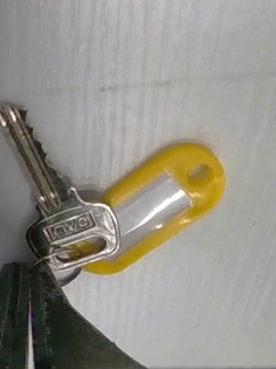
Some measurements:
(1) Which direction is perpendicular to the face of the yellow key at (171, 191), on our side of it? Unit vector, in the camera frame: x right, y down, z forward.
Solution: [0.25, 0.55, -0.80]
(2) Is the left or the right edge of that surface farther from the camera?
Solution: The right edge.
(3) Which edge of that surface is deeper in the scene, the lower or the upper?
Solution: The lower edge.
